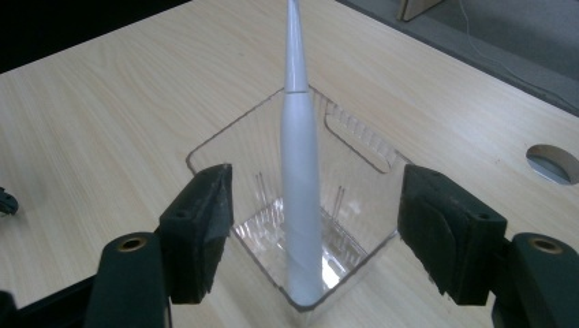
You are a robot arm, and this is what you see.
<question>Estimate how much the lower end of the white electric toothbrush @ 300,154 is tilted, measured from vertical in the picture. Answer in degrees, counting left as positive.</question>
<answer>-3</answer>
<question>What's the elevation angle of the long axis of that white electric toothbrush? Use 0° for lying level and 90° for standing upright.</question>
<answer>42°</answer>
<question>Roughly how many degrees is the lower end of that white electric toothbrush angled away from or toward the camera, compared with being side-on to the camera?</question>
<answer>6° away from the camera</answer>
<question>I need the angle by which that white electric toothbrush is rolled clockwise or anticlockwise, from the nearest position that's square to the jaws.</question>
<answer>3° anticlockwise</answer>
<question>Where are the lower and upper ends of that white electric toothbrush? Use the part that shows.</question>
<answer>307,305 and 292,0</answer>
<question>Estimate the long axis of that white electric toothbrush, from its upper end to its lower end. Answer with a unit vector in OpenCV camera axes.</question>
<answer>[0.05, 0.99, 0.12]</answer>
